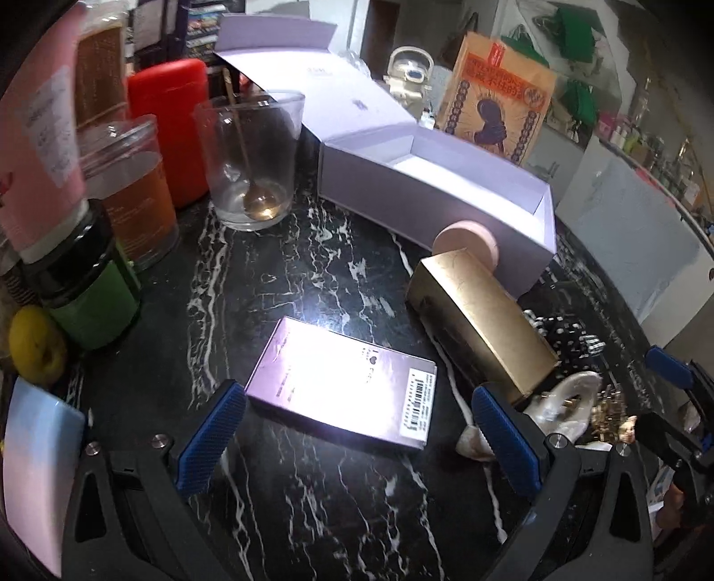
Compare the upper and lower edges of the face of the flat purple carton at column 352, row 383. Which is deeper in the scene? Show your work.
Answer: Normal (right, down, forward): [0.14, -0.65, -0.75]
Result: upper
